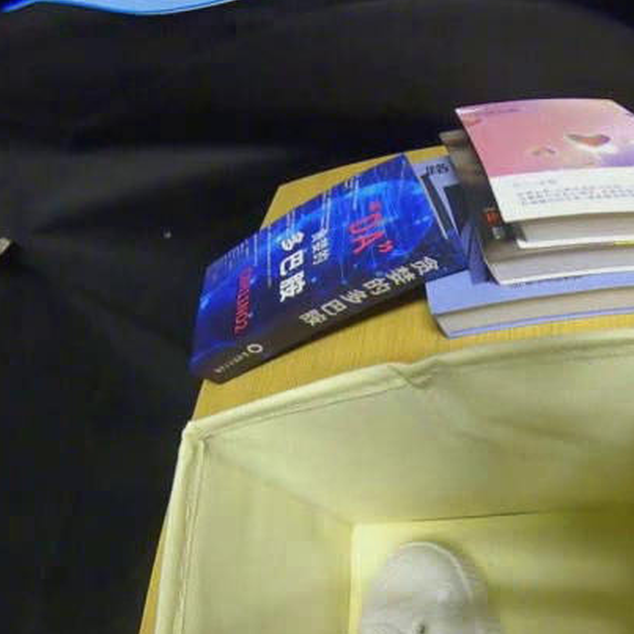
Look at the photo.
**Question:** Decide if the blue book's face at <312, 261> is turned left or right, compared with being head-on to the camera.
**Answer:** left

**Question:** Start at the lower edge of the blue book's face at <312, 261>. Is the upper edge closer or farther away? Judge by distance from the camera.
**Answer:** farther away

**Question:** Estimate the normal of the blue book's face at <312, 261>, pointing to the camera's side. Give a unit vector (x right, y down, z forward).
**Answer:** x=-0.70, y=-0.48, z=-0.54

